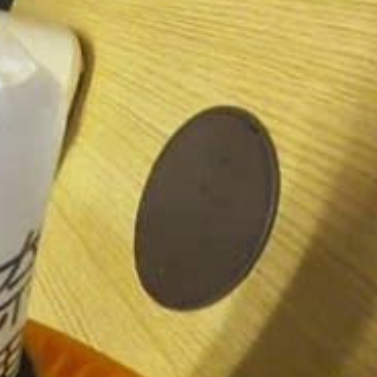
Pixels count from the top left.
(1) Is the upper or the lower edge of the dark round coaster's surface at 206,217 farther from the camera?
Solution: The upper edge
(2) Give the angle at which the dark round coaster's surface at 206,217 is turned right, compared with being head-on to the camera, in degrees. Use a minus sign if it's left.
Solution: -50
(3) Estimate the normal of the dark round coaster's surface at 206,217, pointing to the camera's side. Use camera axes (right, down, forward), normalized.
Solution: [-0.77, -0.21, -0.60]
